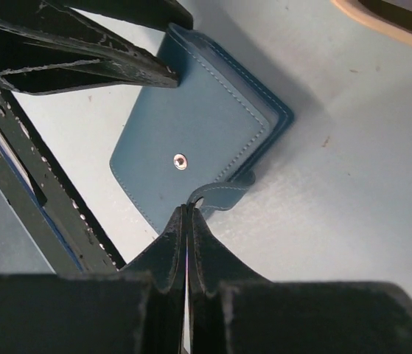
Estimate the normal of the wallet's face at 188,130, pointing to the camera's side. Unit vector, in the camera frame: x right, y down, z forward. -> (-0.55, 0.27, -0.79)
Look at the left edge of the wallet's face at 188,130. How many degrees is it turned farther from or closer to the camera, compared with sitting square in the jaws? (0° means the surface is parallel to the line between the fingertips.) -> Farther from the camera by 37°
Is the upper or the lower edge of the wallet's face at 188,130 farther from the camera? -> The lower edge
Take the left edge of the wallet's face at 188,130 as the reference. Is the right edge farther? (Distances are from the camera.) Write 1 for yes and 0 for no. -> 0
